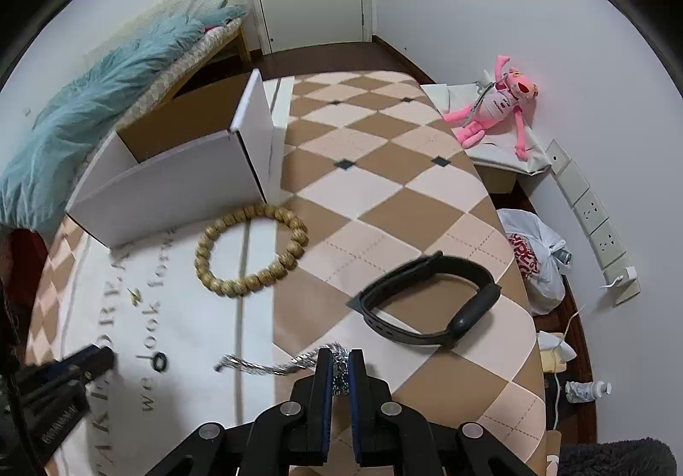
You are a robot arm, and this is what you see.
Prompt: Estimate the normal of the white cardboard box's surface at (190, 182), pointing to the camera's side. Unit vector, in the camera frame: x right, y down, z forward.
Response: x=0.14, y=0.83, z=-0.54

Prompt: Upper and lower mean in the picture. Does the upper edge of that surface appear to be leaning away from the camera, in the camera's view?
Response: No

